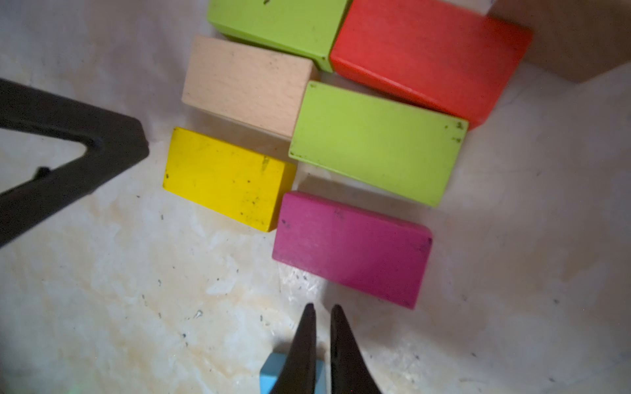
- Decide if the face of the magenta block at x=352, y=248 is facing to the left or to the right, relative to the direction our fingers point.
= To the left
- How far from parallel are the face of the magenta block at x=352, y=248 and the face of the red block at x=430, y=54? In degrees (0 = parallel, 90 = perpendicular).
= 1 deg
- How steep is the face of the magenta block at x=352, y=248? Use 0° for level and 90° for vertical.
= 1 deg
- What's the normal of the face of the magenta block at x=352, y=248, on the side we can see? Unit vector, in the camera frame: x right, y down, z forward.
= [-0.24, 0.05, -0.97]
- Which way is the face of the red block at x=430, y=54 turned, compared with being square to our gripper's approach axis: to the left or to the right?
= To the left
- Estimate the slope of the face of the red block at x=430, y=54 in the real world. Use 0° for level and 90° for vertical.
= 0 deg
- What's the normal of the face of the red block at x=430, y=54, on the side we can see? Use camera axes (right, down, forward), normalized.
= [-0.25, 0.07, -0.97]
